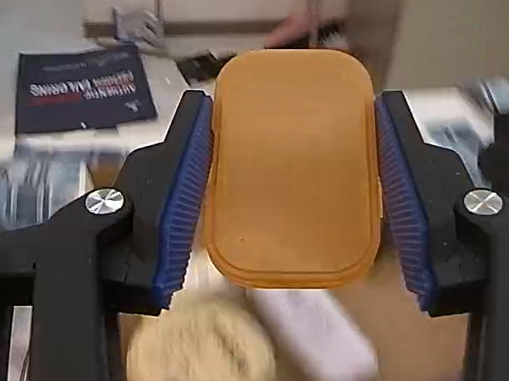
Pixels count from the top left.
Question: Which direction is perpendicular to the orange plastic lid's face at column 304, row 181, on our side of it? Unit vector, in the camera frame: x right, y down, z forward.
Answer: (-0.07, -0.04, -1.00)

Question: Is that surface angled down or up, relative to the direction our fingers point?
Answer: Up.

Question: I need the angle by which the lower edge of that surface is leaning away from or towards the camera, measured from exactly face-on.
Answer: Towards by 3°.

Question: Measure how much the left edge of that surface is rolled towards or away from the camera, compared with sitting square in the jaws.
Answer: Away by 1°.

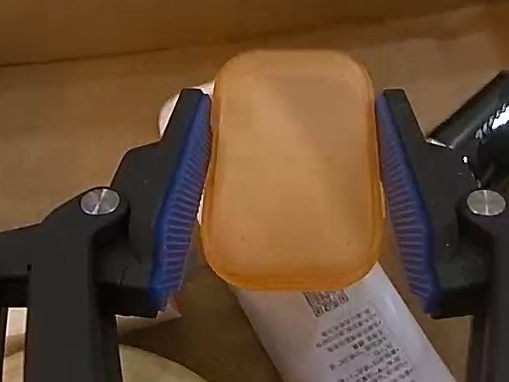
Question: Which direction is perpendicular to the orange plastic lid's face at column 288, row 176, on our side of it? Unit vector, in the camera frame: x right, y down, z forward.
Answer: (-0.05, -0.17, -0.98)

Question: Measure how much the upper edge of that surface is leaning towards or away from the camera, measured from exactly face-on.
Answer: Away by 11°.

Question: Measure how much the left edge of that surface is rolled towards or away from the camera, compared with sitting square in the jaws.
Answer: Towards by 1°.

